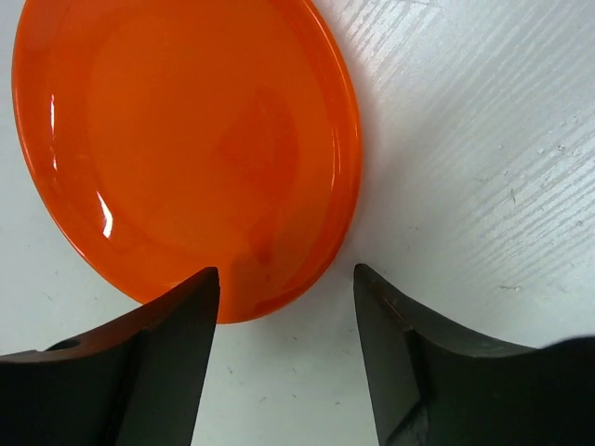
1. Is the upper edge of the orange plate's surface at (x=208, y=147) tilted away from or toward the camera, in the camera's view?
Toward the camera
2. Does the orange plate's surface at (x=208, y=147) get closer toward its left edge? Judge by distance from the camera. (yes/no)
No
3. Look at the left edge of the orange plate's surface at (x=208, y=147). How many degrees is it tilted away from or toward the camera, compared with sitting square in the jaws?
17° away from the camera
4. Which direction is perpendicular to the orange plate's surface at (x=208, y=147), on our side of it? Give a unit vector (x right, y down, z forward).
[-0.29, 0.31, -0.90]
